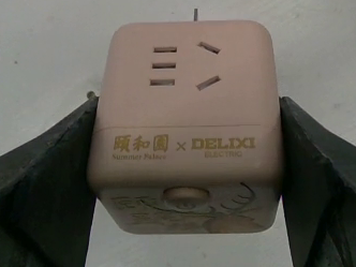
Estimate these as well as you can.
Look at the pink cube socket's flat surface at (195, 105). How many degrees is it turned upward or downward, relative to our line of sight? 26° up
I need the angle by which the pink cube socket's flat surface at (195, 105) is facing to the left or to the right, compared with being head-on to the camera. 4° left
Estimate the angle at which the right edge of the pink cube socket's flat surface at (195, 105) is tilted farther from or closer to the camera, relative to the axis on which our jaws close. 2° closer
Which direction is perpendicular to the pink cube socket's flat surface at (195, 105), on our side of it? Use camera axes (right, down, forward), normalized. (-0.10, -0.38, -0.92)
